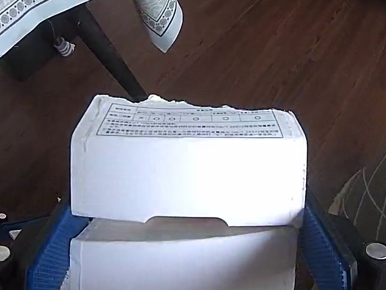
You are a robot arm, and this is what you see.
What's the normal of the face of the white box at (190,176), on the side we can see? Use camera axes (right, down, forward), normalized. (0.00, -0.01, -1.00)
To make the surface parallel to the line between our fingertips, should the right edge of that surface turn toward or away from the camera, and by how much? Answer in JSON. {"turn": "away", "degrees": 1}
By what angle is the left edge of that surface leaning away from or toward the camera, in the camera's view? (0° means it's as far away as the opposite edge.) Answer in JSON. {"direction": "none", "degrees": 0}
